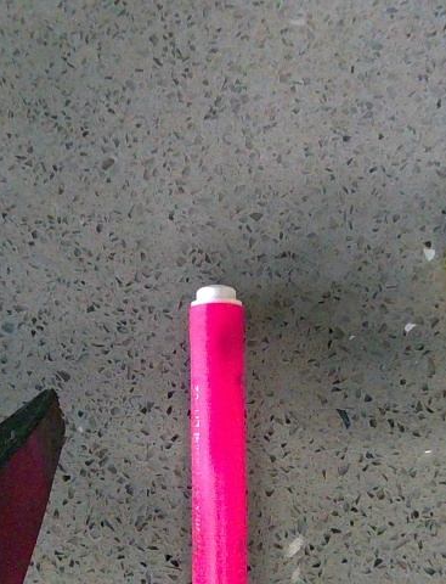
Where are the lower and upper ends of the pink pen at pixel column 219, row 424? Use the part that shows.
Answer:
column 221, row 583 and column 217, row 286
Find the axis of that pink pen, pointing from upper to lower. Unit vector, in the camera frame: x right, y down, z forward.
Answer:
(0.02, 0.99, -0.13)
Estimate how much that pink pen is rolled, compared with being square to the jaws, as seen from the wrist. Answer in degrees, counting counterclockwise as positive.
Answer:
2
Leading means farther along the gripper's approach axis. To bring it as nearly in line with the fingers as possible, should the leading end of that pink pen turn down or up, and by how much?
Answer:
Turn it down by 53 deg.
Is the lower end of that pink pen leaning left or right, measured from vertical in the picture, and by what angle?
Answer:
Right by 1 deg.
